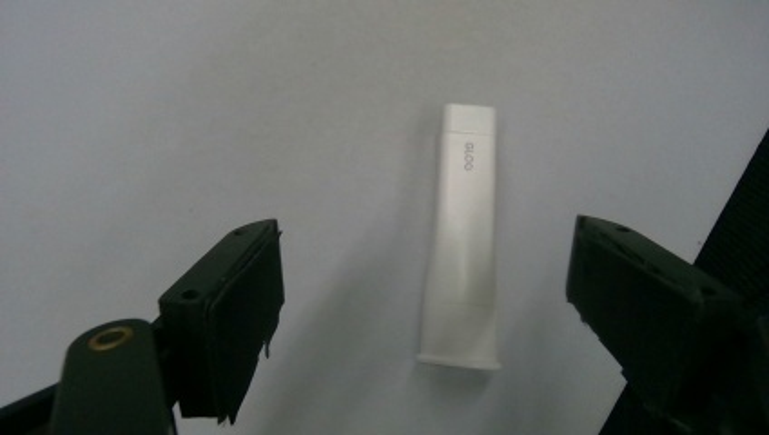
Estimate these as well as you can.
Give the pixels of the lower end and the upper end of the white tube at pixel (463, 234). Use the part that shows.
(455, 366) and (470, 105)
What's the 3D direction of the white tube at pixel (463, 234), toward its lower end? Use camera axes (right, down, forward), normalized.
[-0.11, 0.95, -0.29]
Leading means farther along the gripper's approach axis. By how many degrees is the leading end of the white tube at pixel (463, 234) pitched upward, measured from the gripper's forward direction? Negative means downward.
55
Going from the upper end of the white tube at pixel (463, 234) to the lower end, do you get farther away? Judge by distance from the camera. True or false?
False
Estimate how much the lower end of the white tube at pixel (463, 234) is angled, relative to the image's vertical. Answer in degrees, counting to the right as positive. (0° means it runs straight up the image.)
-3
